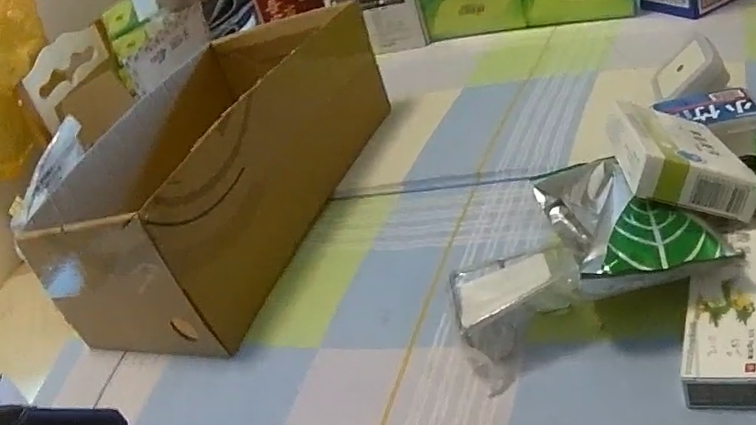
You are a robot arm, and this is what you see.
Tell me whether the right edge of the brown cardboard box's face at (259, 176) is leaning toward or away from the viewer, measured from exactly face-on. away
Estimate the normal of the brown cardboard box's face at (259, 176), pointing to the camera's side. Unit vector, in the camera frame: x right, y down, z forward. x=0.86, y=-0.05, z=-0.51
